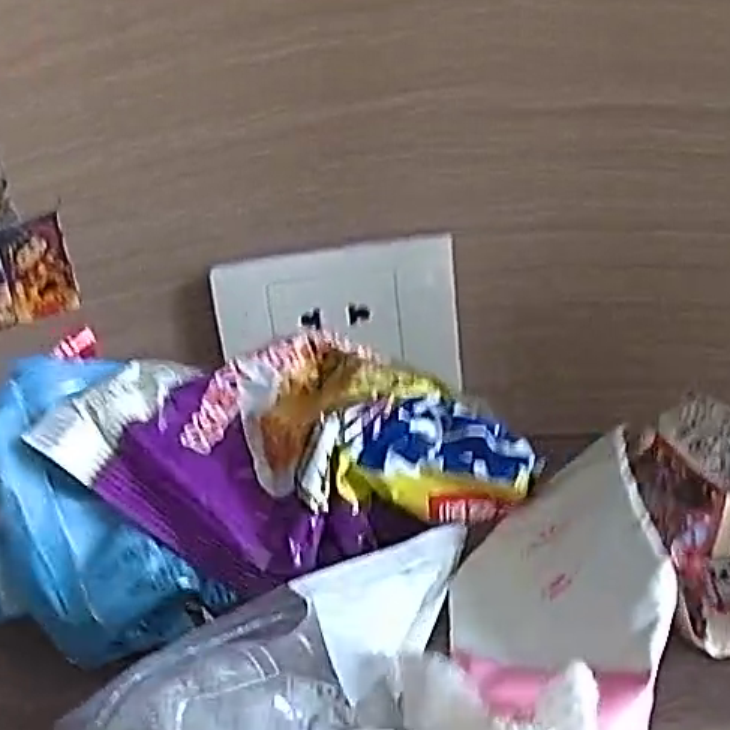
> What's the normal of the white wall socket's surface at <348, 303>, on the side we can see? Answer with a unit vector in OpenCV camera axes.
x=-0.07, y=0.28, z=-0.96
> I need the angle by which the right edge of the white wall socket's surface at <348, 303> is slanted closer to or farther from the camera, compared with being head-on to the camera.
5 degrees closer
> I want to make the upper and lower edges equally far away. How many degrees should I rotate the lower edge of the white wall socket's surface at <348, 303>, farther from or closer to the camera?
turn it 13 degrees closer to the camera
